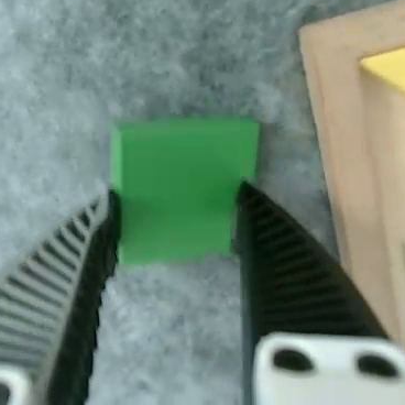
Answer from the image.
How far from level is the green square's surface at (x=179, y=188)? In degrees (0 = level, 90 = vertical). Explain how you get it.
Normal (right, down, forward): [0.22, 0.47, -0.85]
Up: [0.03, 0.41, -0.91]
Result: 12 deg
